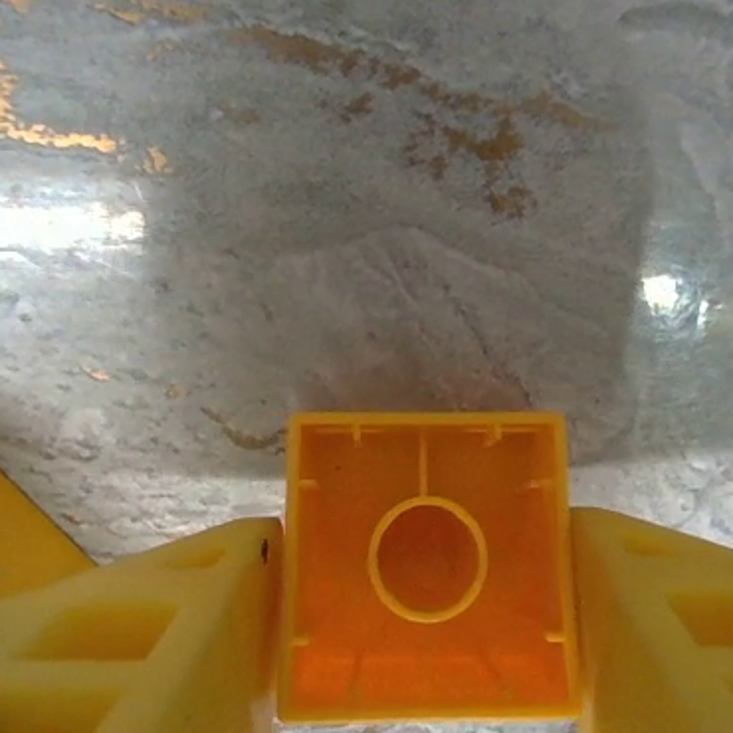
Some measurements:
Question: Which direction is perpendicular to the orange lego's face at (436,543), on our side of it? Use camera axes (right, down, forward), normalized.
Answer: [-0.06, -0.04, -1.00]

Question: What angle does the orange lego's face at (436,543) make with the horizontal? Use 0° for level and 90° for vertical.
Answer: 40°

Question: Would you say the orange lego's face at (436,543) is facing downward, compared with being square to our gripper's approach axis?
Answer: No

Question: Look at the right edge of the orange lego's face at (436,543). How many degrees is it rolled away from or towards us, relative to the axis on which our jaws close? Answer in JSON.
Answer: {"direction": "away", "degrees": 1}

